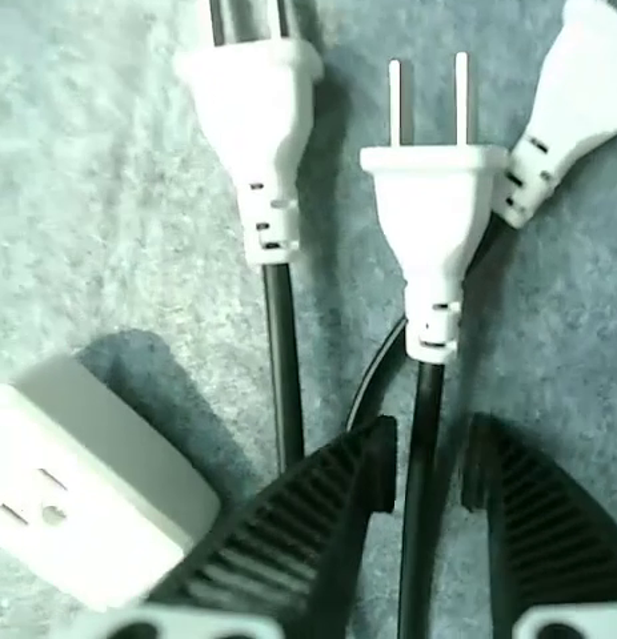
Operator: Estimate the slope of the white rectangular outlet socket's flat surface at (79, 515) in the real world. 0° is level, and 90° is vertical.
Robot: 6°
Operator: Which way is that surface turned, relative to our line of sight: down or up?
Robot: Down
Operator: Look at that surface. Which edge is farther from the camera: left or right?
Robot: The left edge
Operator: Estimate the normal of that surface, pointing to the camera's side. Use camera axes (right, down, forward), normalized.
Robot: x=-0.26, y=0.24, z=-0.94
